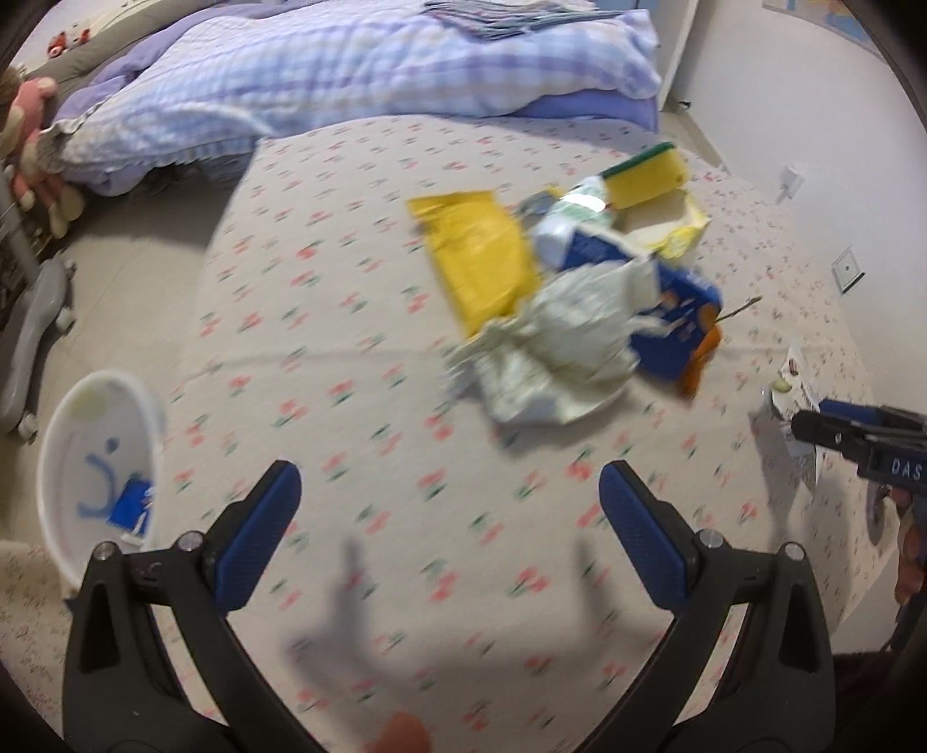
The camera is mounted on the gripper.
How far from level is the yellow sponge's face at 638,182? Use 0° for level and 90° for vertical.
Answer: 89 degrees
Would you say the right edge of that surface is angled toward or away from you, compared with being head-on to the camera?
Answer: toward
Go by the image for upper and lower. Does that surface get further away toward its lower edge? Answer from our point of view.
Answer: yes
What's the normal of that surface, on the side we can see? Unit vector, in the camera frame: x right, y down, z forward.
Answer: [-0.53, 0.73, -0.42]
